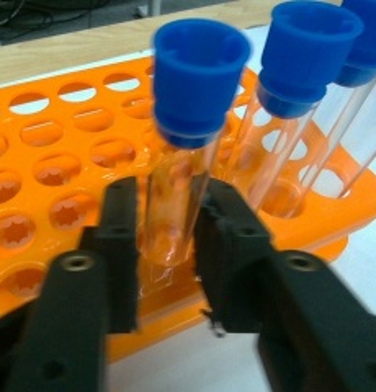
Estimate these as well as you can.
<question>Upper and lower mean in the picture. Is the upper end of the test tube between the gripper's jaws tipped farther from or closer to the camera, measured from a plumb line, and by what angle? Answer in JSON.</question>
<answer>{"direction": "closer", "degrees": 2}</answer>
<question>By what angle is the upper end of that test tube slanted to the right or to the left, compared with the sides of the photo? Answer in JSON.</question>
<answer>{"direction": "right", "degrees": 12}</answer>
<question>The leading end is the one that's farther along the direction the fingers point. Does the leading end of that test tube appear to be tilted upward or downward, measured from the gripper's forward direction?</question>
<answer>Down</answer>
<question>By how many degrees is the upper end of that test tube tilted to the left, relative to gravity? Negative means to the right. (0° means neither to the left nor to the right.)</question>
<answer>-2</answer>
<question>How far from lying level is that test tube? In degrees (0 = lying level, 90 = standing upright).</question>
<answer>87°</answer>
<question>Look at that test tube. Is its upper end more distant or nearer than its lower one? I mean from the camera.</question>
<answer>Nearer</answer>
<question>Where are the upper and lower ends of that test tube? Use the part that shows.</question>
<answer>column 210, row 20 and column 153, row 293</answer>
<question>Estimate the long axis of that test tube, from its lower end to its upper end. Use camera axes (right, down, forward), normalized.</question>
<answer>(0.16, -0.61, -0.78)</answer>
